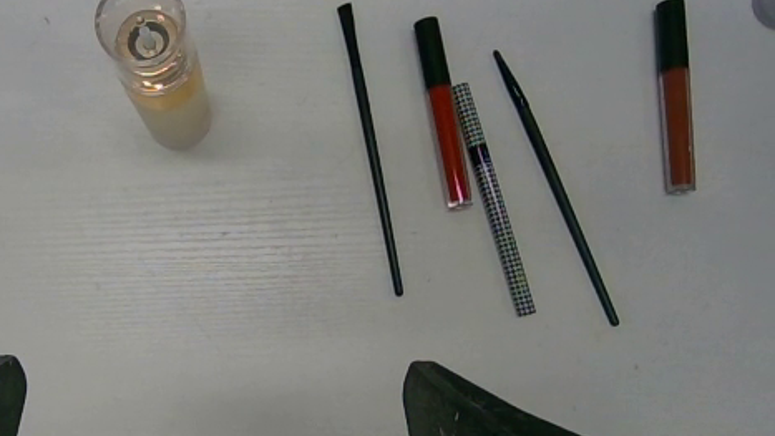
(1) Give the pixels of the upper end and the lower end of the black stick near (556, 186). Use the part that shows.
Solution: (497, 49) and (616, 326)
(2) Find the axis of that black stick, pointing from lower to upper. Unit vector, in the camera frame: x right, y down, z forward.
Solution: (-0.38, -0.92, 0.09)
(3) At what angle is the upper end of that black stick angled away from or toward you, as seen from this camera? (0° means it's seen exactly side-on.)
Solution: 2° away from me
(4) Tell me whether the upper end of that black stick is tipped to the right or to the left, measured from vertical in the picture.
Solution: To the left
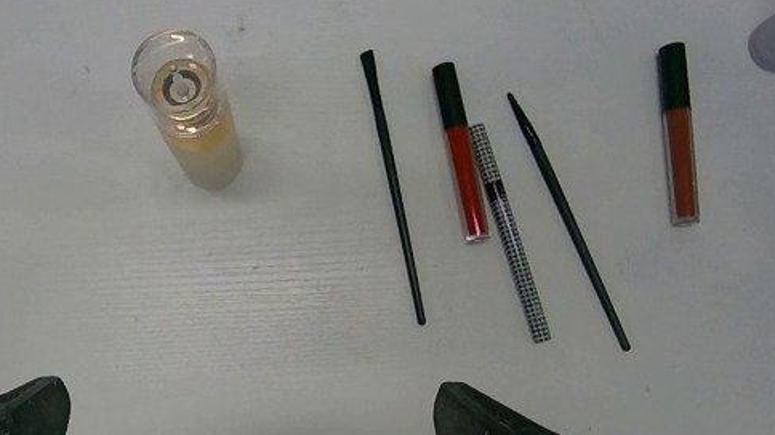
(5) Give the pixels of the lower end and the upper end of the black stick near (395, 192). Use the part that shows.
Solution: (422, 325) and (366, 51)
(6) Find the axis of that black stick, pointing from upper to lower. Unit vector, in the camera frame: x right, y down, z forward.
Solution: (0.21, 0.96, -0.20)
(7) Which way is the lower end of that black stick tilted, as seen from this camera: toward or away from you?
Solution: Toward me
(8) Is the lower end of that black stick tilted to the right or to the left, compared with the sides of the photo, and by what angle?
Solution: 12° to the right
